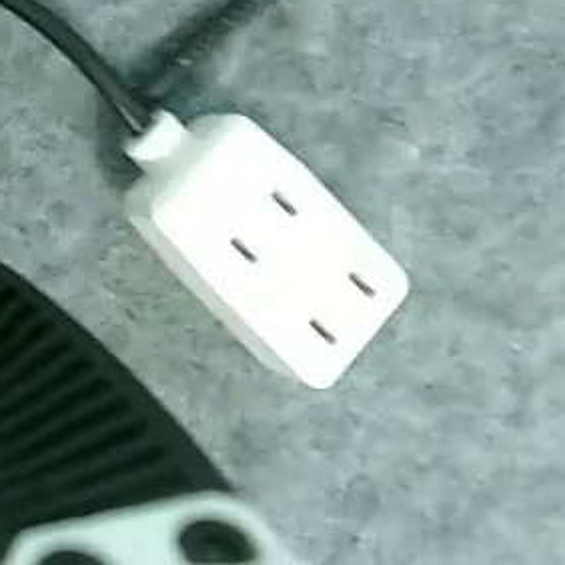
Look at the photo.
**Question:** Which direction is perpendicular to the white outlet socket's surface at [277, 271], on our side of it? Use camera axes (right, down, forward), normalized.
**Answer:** x=0.41, y=0.19, z=-0.89

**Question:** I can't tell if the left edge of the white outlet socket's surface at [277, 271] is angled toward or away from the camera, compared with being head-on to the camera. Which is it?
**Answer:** toward the camera

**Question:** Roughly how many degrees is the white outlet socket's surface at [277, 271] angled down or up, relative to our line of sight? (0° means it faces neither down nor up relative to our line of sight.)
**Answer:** down by 11°

